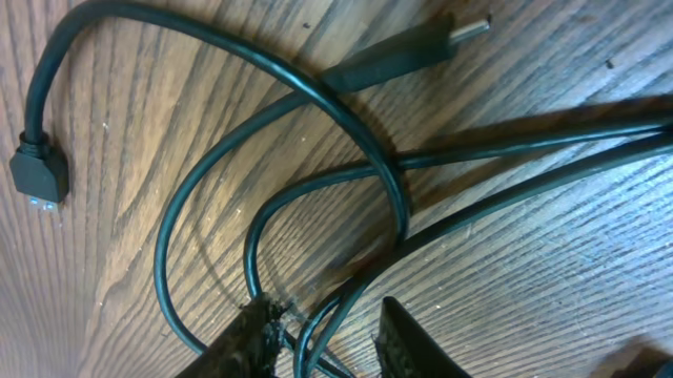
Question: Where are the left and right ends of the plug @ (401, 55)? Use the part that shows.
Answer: (323, 86) and (490, 20)

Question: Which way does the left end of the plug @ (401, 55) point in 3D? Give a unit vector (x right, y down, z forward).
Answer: [-0.85, 0.18, 0.49]

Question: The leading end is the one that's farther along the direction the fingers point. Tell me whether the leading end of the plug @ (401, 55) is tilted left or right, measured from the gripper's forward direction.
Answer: left

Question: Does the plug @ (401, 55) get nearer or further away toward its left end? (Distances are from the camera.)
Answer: further away

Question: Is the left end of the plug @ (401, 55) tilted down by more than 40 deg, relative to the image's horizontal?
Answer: no

